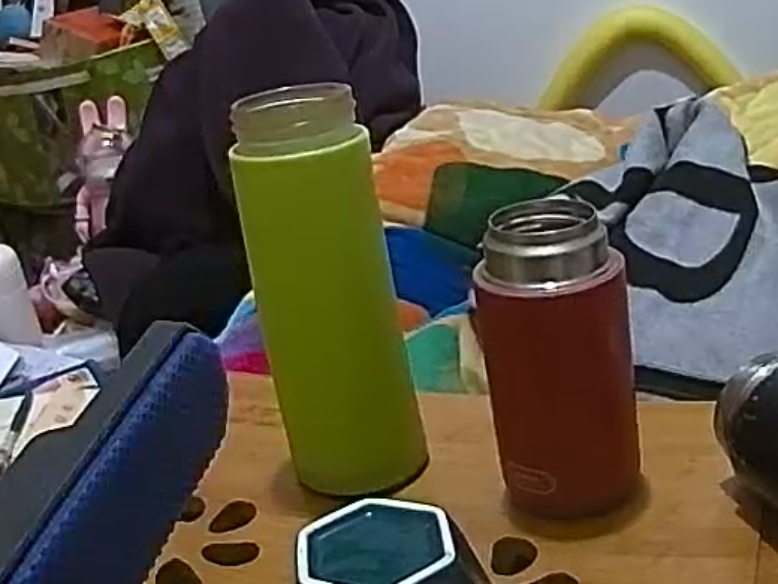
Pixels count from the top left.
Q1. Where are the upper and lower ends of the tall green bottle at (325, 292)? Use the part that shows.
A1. (293, 86) and (368, 495)

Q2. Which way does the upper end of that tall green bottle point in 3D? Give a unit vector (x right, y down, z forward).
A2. [-0.14, -0.93, -0.34]

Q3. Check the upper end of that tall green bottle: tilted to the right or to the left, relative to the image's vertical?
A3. to the left

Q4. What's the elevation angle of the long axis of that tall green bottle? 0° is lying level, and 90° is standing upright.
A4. 87 deg

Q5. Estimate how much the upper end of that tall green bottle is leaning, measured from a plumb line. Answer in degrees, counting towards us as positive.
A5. -3

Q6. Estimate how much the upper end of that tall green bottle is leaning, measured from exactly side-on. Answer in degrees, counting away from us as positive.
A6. -21

